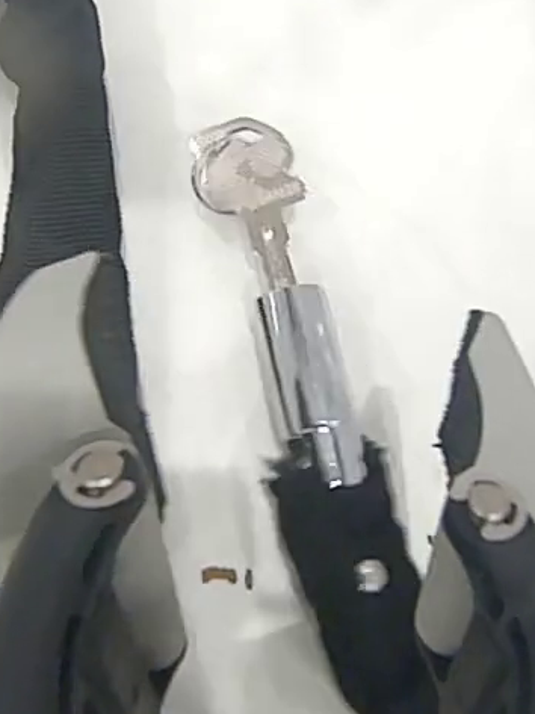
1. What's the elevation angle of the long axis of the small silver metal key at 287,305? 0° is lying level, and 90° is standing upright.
6 degrees
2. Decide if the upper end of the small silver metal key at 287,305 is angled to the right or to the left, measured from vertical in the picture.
left
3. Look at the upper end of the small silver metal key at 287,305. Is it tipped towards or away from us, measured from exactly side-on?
away
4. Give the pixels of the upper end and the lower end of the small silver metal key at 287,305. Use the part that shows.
238,118 and 335,489
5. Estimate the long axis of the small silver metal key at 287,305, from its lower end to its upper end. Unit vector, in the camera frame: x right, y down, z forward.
(-0.22, -0.92, 0.33)
